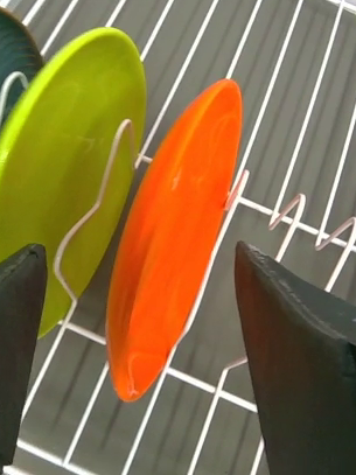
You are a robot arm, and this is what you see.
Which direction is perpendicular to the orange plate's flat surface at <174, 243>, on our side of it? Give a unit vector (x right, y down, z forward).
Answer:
[0.92, 0.32, -0.24]
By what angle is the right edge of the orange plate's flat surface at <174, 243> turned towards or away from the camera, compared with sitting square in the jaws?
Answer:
away by 64 deg
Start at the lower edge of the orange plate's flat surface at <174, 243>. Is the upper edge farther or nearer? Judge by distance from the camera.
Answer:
nearer
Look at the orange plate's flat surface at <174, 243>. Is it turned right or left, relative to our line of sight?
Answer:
right
